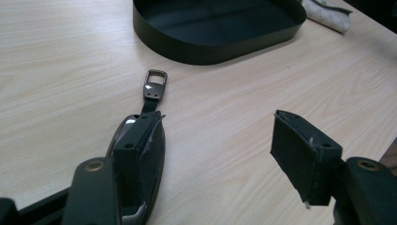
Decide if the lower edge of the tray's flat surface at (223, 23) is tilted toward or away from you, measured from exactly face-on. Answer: toward me
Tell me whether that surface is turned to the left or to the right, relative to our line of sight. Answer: to the right
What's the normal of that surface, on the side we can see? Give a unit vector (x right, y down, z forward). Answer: (0.24, -0.54, -0.80)
